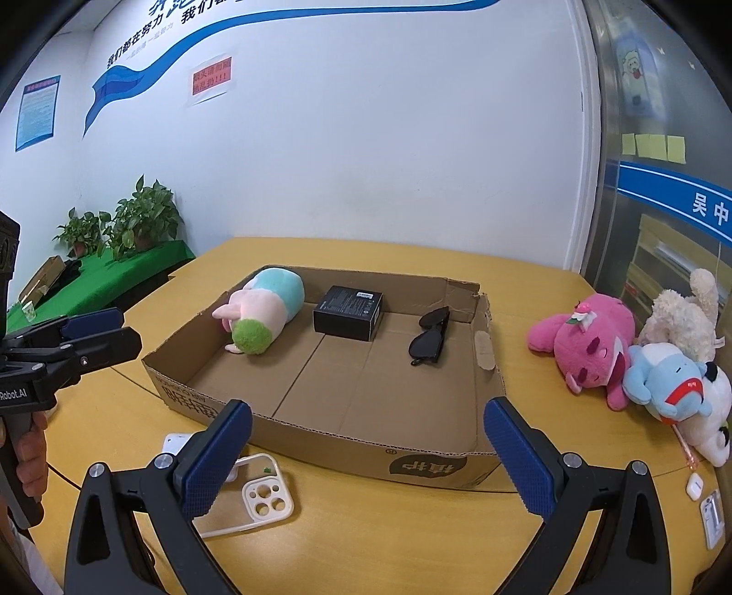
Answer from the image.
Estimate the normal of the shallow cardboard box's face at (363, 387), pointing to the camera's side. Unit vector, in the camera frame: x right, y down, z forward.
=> x=0.00, y=-0.87, z=-0.49
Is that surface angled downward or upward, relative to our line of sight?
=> upward
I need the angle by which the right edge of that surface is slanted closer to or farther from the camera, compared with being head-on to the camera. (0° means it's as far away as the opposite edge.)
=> 0 deg
